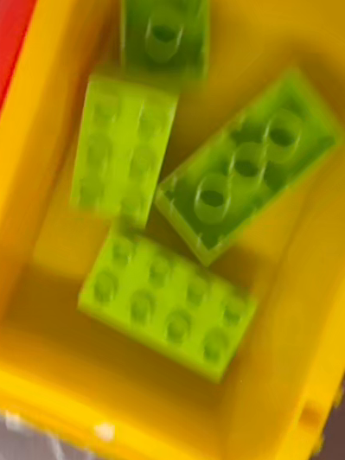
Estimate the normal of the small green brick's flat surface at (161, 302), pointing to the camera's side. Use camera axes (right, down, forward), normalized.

x=0.07, y=0.03, z=-1.00

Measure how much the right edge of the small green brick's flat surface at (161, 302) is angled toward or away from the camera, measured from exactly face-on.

away by 3°

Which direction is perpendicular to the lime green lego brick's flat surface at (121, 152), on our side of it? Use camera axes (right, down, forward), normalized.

x=-0.09, y=0.44, z=-0.90

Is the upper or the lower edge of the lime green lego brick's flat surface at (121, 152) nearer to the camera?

upper

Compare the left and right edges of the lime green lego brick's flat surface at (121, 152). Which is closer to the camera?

right

